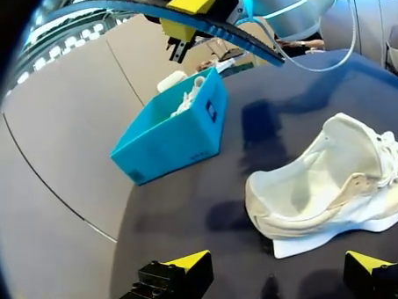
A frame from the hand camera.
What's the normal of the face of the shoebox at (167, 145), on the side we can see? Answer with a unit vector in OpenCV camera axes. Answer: x=-0.13, y=0.65, z=-0.75
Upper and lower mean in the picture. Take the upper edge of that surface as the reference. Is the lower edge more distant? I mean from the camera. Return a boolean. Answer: True
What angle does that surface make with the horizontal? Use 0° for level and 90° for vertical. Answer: 89°
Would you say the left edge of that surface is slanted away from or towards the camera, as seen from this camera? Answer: Away
